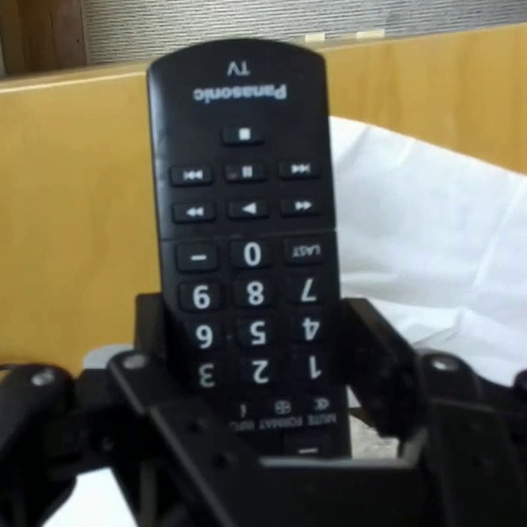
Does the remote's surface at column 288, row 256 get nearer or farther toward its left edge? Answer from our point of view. nearer
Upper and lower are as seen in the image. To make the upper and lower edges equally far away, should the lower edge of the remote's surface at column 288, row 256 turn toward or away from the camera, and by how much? turn it away from the camera by 3°
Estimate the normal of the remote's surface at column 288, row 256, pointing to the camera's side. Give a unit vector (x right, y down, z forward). (0.23, -0.05, -0.97)
